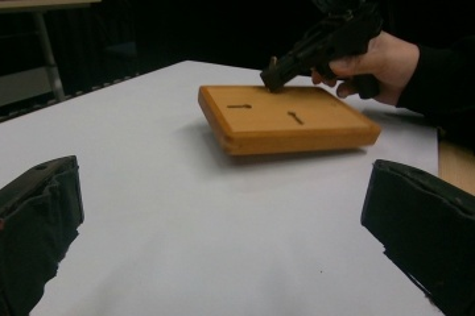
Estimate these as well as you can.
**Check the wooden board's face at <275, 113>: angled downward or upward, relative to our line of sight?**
upward

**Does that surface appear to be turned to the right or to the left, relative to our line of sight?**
to the right

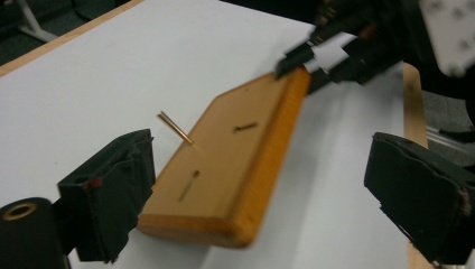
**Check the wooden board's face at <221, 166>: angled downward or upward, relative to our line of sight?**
upward

